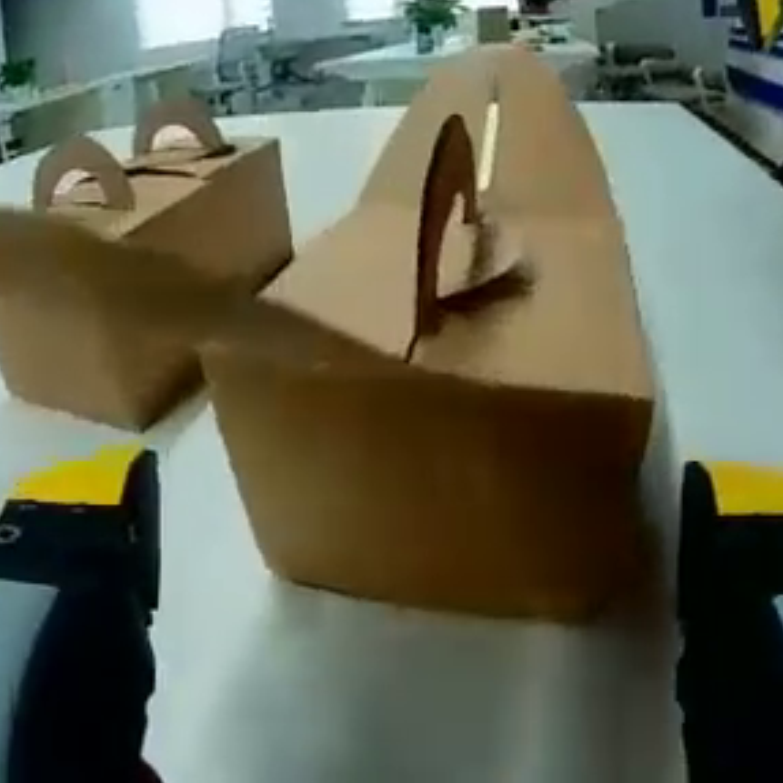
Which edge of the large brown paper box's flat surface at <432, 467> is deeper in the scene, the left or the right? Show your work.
Normal (right, down, forward): x=-0.26, y=0.61, z=-0.75
Result: the left edge

